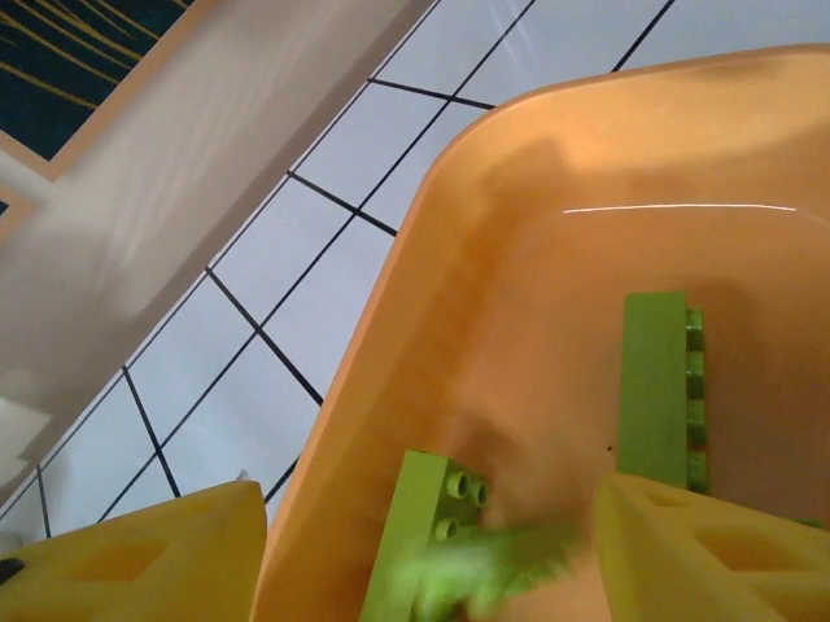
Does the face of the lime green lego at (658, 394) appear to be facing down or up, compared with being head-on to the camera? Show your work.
Normal (right, down, forward): [-0.50, -0.47, -0.73]
Result: up
